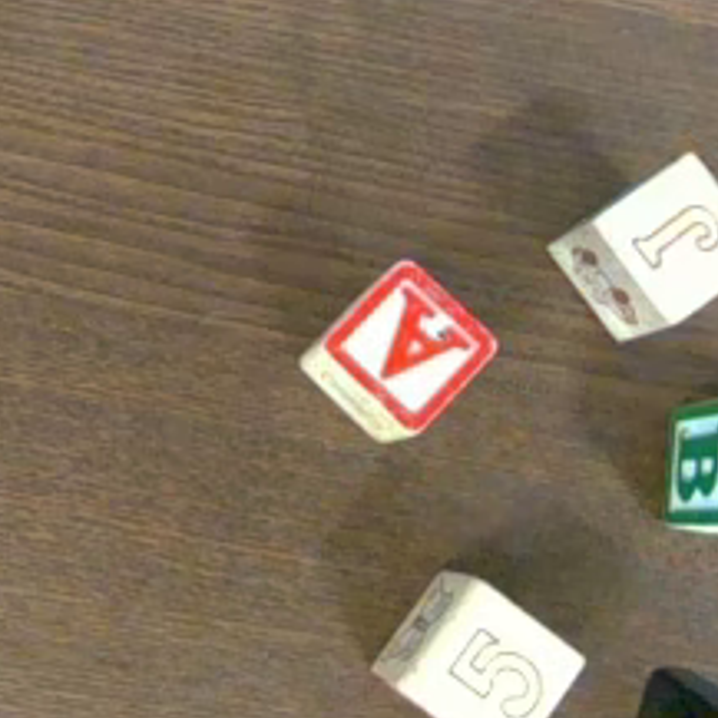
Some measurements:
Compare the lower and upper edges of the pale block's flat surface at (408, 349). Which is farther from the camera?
the upper edge
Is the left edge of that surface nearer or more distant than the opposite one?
nearer
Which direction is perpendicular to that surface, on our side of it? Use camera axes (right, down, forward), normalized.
(0.20, -0.14, -0.97)
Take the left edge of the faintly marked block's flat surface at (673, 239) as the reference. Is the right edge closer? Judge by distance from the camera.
no
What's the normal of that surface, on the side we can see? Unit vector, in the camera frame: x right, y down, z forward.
(0.19, -0.14, -0.97)
